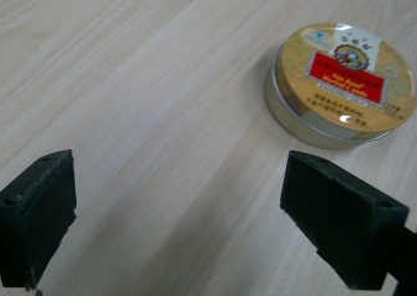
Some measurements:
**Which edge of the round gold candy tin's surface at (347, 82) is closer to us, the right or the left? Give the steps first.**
Normal (right, down, forward): [0.23, -0.40, -0.89]
Result: the left edge

